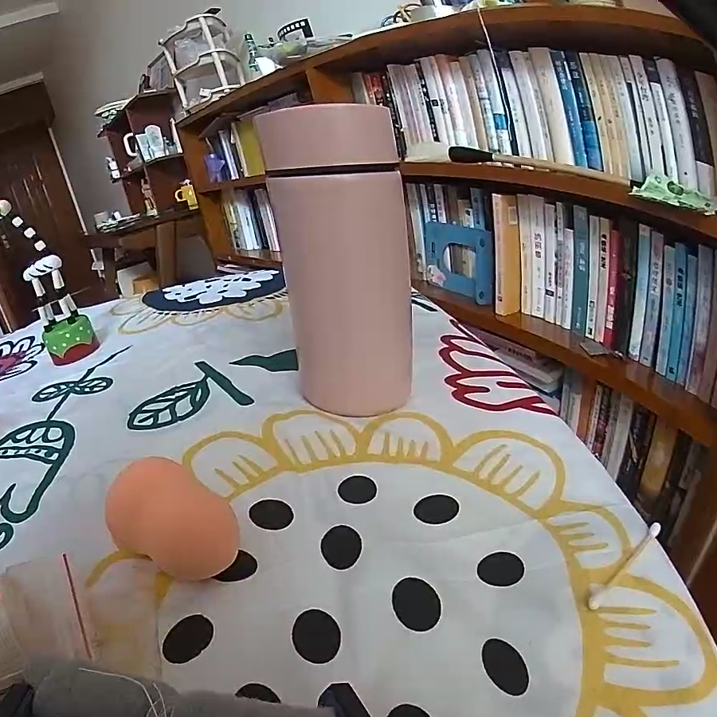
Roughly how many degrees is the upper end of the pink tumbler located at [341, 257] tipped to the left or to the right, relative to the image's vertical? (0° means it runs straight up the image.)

9 deg to the left.

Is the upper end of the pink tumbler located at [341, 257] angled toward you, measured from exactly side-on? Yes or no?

Yes.

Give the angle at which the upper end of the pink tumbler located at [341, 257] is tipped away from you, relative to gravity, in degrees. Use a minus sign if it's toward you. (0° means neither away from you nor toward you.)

-1

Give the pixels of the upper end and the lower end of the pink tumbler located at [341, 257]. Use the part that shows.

[308, 104] and [358, 415]

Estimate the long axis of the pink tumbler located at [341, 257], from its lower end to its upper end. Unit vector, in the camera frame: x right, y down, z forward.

[-0.06, -0.89, -0.44]

